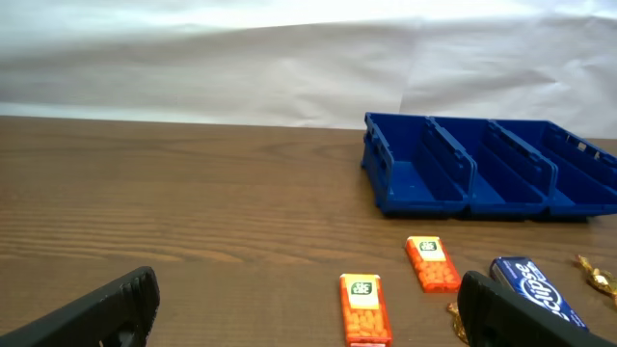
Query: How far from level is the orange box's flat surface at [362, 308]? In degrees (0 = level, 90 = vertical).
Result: 3 degrees
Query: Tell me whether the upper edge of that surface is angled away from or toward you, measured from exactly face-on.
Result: away
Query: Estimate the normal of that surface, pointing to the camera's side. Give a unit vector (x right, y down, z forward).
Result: [0.03, -0.82, -0.57]
